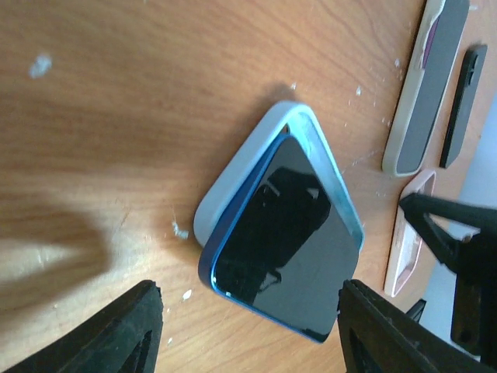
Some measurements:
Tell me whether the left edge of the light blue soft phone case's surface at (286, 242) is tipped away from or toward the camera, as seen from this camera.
toward the camera

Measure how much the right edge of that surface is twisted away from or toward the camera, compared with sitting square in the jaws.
48 deg away from the camera

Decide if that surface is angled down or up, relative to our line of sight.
down

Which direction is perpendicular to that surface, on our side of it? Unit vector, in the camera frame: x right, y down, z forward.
x=0.74, y=0.17, z=-0.65

